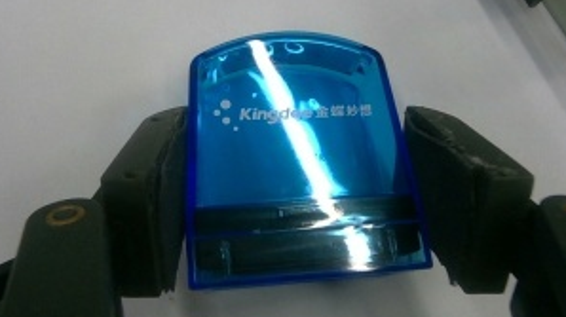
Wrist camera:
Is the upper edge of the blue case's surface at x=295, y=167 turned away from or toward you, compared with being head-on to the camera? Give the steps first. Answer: Normal (right, down, forward): (0.06, -0.30, -0.95)
Result: Away from me
